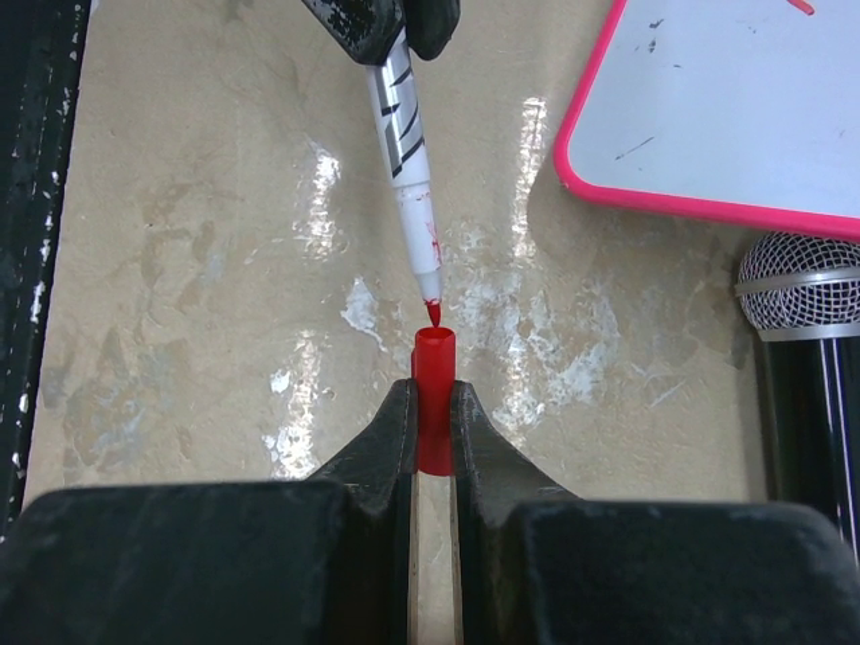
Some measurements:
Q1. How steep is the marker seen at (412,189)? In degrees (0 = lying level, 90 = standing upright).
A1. 28 deg.

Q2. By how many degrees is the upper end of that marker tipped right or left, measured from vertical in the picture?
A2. 11 deg left.

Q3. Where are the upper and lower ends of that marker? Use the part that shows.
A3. (382,35) and (439,325)

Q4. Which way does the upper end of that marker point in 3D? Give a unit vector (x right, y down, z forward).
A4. x=-0.18, y=-0.91, z=-0.36

